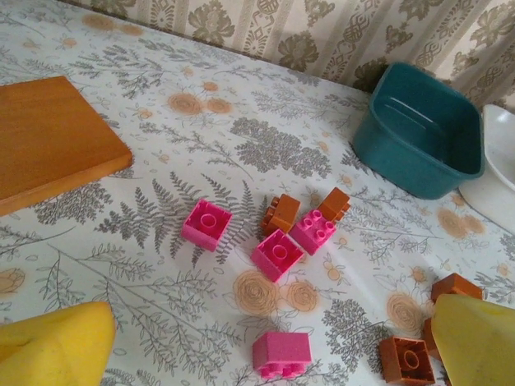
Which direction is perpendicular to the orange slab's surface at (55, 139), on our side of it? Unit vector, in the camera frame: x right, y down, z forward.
x=0.31, y=-0.60, z=-0.74
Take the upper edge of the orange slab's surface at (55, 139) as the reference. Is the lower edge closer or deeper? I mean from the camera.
Closer
